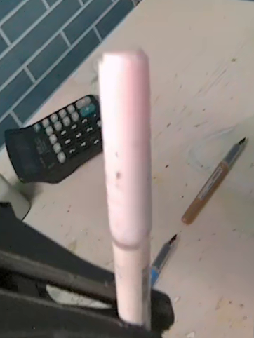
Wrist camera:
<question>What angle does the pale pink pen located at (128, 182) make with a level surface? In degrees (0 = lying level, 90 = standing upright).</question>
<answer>66°</answer>
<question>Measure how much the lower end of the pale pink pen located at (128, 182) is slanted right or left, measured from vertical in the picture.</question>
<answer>2° right</answer>
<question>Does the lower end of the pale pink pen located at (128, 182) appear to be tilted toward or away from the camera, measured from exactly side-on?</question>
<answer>away from the camera</answer>
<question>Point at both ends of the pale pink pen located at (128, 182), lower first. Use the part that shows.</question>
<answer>(134, 327) and (124, 50)</answer>
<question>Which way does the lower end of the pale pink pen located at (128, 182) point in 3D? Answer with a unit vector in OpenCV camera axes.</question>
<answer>(0.04, 0.78, 0.63)</answer>
